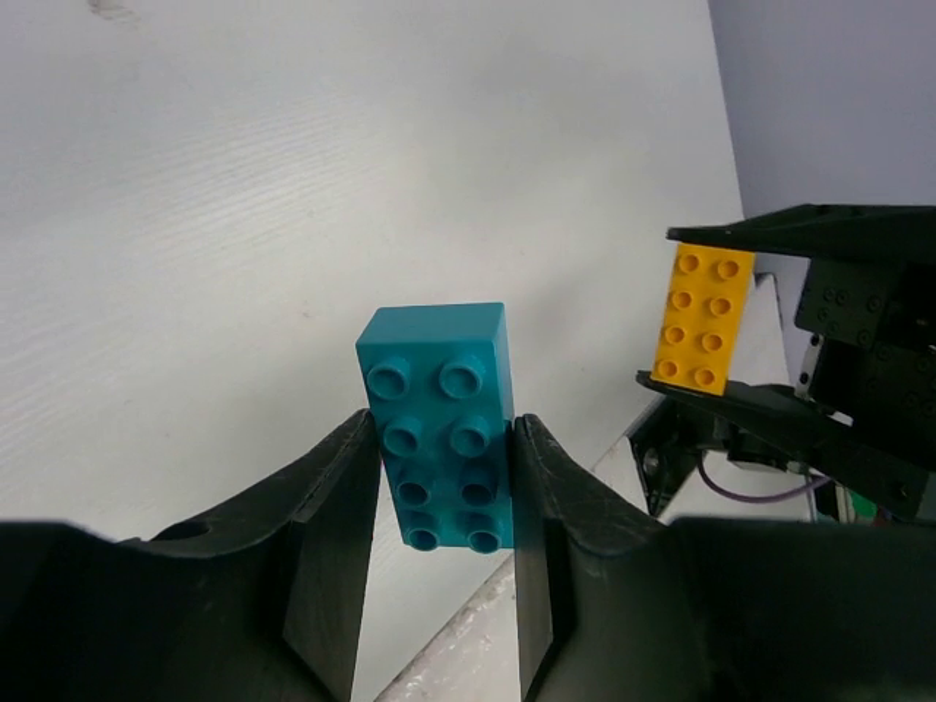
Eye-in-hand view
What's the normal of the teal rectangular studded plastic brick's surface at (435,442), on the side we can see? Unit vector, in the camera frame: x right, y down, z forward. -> x=-0.10, y=0.45, z=-0.89
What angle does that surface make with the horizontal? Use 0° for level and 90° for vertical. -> 51 degrees
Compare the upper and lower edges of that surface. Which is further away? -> Lower
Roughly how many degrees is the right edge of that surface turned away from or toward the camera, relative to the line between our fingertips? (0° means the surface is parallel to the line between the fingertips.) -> Toward by 6 degrees
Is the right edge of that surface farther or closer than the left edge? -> Closer
